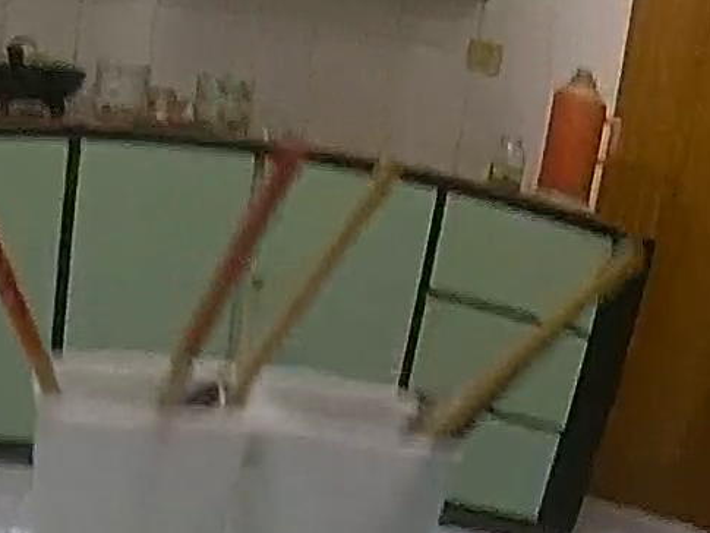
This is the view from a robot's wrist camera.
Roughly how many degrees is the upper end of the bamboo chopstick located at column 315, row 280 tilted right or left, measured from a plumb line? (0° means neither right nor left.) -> Right by 24°
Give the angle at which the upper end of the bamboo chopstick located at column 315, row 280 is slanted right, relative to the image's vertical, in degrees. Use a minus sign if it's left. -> 36
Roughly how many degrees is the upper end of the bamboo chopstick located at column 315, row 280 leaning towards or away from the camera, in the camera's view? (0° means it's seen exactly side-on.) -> Away by 7°
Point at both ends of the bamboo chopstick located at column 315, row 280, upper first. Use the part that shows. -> column 400, row 164 and column 232, row 399
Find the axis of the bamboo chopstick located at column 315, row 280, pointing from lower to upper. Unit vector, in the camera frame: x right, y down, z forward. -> [0.56, -0.81, 0.15]
